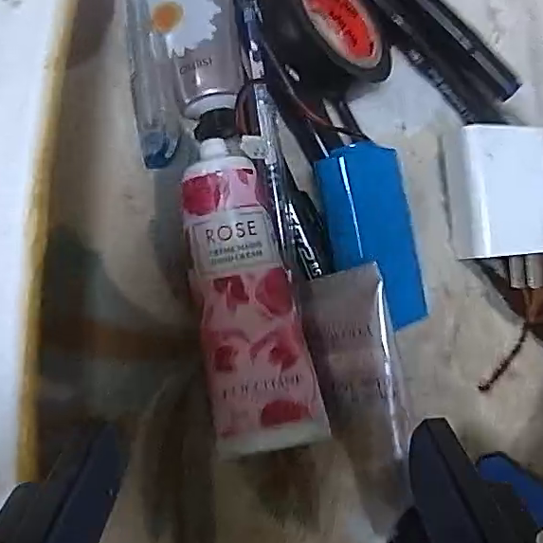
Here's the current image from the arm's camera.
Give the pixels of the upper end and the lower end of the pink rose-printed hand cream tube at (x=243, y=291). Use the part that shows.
(x=209, y=131) and (x=278, y=450)
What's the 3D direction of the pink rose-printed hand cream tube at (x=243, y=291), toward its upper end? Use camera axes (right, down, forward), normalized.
x=-0.21, y=-0.98, z=0.02
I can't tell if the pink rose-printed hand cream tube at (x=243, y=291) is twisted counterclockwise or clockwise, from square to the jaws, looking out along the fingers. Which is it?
Counterclockwise.
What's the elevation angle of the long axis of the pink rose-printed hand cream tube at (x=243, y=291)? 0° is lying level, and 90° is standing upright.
5 deg.
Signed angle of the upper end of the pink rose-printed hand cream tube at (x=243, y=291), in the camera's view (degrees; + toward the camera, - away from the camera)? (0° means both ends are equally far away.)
0
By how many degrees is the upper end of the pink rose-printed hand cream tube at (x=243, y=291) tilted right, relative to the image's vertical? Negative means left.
-12
